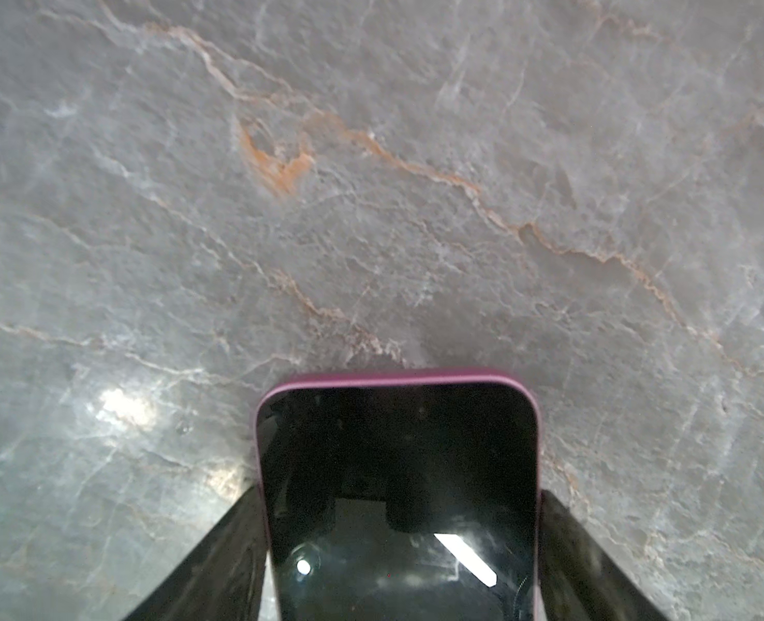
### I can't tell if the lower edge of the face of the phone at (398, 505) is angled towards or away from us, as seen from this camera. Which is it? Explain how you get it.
Normal (right, down, forward): [0.00, 0.11, -0.99]
Result: Away from us.

